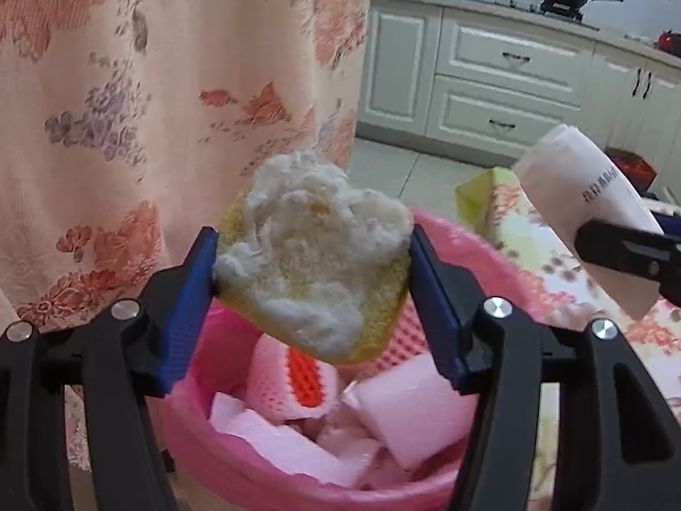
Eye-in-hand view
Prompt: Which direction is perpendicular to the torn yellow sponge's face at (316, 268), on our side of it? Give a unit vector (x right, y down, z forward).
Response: [0.07, -0.15, -0.99]

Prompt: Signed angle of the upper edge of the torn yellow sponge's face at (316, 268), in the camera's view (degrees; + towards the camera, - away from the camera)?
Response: -7

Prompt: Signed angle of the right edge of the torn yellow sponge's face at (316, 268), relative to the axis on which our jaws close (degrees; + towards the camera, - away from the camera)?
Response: 1

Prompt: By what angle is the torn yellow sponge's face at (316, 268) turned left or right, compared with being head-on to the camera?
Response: 0 degrees

